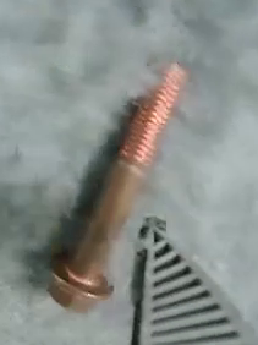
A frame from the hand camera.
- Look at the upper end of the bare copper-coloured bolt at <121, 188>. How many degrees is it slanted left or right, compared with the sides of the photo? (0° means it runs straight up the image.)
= Right by 23 degrees
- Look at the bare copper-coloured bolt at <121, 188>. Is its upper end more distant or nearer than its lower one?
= Nearer
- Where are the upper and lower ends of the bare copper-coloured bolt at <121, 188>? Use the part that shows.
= <175, 63> and <69, 309>
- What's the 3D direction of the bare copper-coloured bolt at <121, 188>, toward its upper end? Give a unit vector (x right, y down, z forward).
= [0.38, -0.90, -0.23]
